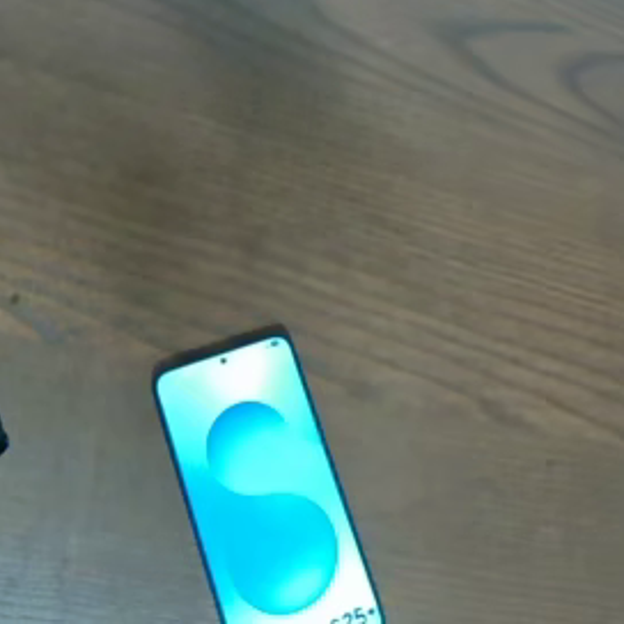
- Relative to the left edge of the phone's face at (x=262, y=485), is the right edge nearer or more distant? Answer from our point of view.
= more distant
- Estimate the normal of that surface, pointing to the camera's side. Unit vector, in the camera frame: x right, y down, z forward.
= x=0.23, y=-0.18, z=-0.96
